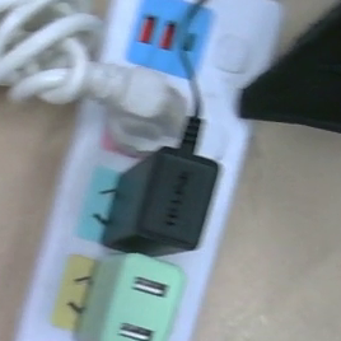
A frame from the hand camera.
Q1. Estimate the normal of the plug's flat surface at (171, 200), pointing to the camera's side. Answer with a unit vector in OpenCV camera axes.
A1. x=0.36, y=-0.21, z=-0.91

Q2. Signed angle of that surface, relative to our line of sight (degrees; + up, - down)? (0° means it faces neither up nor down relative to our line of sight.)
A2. 10

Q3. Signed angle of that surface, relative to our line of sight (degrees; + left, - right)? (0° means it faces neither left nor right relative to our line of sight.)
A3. -22

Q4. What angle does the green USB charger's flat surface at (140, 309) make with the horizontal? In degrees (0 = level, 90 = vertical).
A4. 1 degree

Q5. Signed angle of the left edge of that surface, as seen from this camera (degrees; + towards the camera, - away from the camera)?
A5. 18

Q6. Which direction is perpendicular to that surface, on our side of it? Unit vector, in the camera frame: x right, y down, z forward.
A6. x=0.34, y=-0.20, z=-0.92

